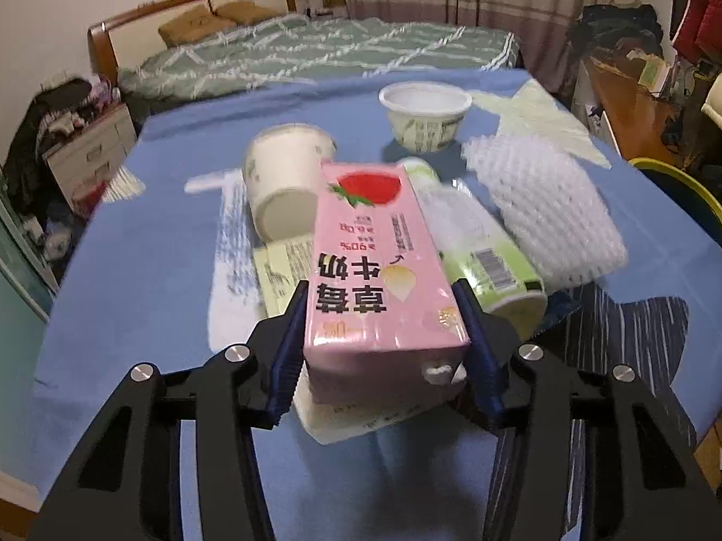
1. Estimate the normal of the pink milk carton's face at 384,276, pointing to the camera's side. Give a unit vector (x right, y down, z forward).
[0.03, -0.71, -0.70]
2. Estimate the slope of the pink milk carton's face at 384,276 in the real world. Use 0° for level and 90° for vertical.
8 degrees
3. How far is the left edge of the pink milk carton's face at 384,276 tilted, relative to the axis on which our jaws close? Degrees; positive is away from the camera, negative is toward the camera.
-3
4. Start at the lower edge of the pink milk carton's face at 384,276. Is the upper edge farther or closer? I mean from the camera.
Farther
